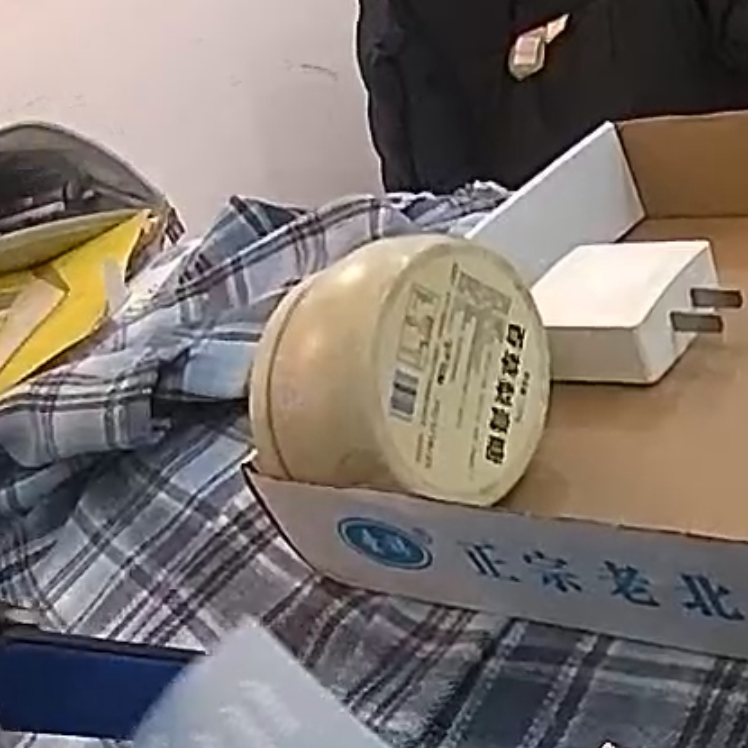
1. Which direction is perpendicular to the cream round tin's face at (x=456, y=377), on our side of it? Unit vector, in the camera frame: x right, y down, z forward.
(0.64, -0.12, -0.76)
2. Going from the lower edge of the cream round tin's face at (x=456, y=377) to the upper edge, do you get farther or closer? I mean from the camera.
Farther
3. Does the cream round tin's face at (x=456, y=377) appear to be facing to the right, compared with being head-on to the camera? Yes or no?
Yes
